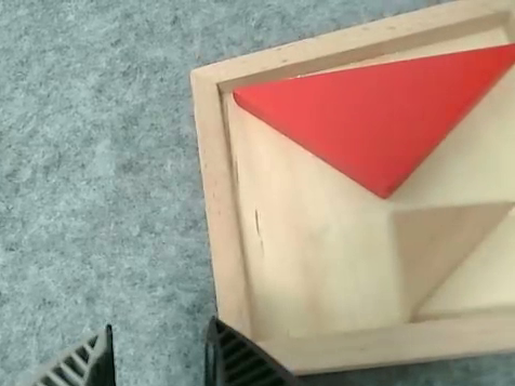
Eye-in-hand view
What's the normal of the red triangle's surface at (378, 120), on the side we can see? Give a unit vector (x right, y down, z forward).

x=-0.15, y=-0.44, z=-0.88

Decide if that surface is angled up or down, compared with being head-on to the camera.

up

